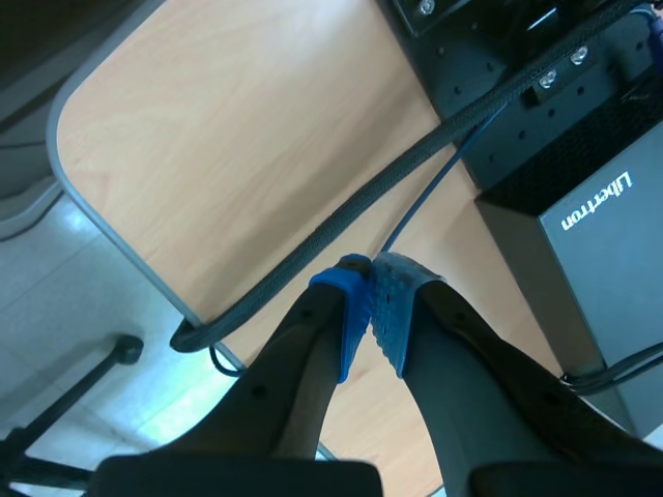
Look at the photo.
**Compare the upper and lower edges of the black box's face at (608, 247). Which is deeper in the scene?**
The lower edge.

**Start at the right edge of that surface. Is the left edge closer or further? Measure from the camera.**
Closer.

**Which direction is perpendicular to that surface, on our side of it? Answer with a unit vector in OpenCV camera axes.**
[0.22, 0.25, -0.94]

